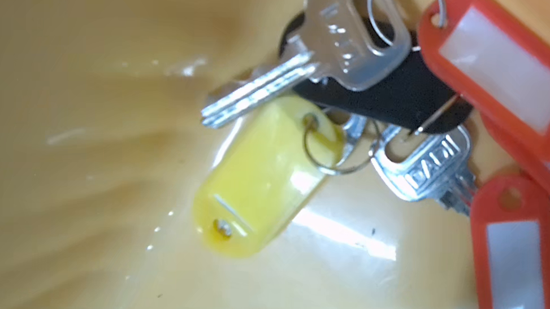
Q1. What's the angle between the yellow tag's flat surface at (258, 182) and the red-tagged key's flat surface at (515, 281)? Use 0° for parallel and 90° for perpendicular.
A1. 8 degrees

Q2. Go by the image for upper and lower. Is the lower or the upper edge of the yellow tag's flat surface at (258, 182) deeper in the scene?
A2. lower

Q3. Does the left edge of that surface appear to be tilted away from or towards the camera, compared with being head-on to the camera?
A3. away

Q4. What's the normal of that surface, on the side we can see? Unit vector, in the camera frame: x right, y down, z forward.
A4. (-0.40, 0.32, -0.86)

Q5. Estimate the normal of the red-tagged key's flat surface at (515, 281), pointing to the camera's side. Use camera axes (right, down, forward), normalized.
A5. (-0.50, 0.23, -0.84)

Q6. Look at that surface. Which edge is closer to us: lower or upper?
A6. upper

